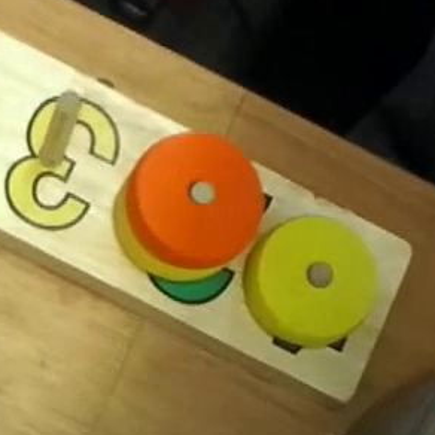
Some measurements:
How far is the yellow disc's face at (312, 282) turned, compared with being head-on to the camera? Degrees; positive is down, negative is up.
-17
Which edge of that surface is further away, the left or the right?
the right edge
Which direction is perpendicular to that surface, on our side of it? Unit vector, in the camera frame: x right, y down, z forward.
[0.32, -0.33, -0.89]
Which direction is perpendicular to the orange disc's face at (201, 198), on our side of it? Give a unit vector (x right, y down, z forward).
[0.31, -0.28, -0.91]
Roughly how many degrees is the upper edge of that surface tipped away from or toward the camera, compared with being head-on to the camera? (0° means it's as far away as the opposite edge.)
away from the camera by 18 deg
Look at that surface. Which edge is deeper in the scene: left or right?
the right edge
